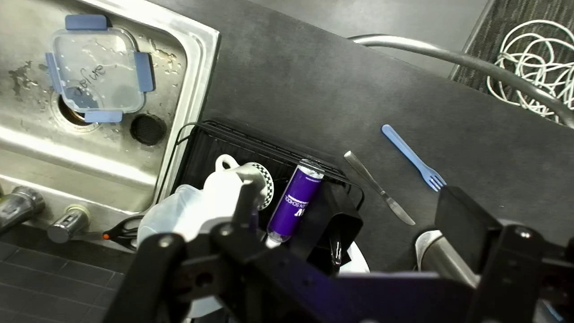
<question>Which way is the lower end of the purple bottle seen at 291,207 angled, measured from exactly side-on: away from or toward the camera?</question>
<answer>away from the camera</answer>
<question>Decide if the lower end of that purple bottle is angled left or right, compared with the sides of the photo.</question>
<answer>left</answer>
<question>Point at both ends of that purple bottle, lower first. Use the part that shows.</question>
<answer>271,248 and 310,168</answer>
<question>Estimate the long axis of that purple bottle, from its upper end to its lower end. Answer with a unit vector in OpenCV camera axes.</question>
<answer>x=-0.40, y=0.87, z=0.29</answer>
